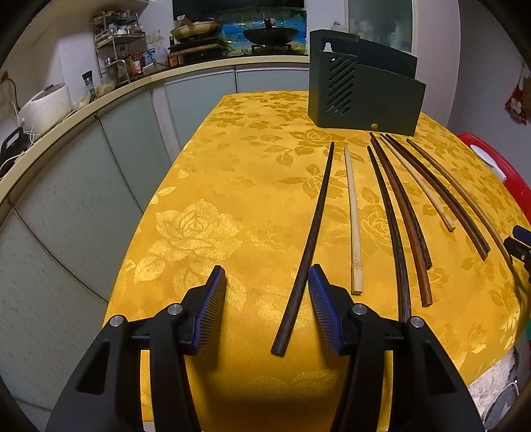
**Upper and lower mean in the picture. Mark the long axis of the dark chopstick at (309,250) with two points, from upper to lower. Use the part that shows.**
(332,141) and (276,355)

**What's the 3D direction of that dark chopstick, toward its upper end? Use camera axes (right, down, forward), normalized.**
[0.34, -0.68, 0.65]

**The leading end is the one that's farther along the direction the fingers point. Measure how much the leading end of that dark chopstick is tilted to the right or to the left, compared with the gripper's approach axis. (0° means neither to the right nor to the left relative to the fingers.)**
to the right by 23°

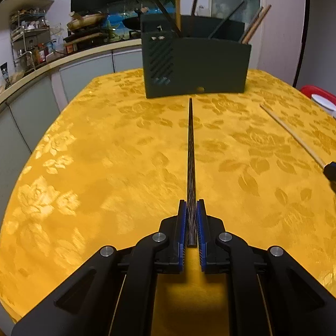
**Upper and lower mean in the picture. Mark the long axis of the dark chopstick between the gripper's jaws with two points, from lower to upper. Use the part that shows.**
(191,247) and (190,98)

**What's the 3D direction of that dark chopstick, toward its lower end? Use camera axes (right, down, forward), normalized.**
[-0.09, 0.72, -0.69]

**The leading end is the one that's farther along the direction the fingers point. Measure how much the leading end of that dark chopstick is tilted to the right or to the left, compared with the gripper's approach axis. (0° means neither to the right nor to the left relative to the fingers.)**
to the right by 1°

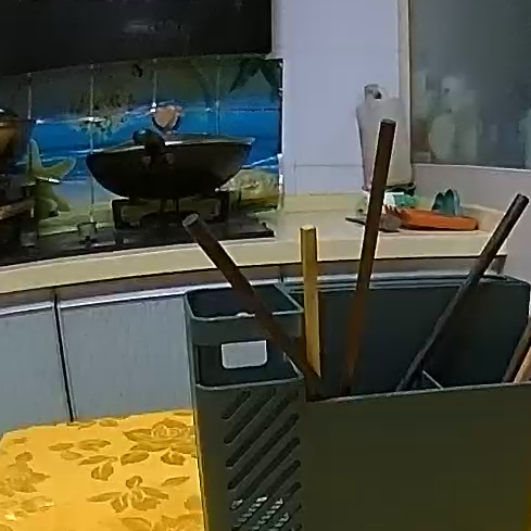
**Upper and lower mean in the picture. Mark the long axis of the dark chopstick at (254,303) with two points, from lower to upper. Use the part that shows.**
(320,390) and (187,216)

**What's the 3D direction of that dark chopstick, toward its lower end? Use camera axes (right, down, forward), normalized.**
[0.49, 0.69, 0.53]

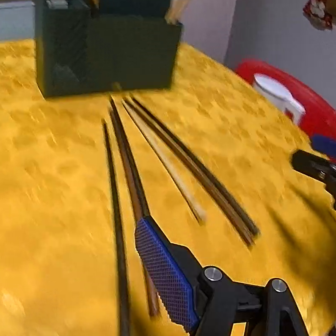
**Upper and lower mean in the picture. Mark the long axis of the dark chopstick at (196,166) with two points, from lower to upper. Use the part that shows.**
(256,241) and (127,97)

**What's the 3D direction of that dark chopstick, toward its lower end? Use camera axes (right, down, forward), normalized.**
[0.56, 0.65, -0.51]

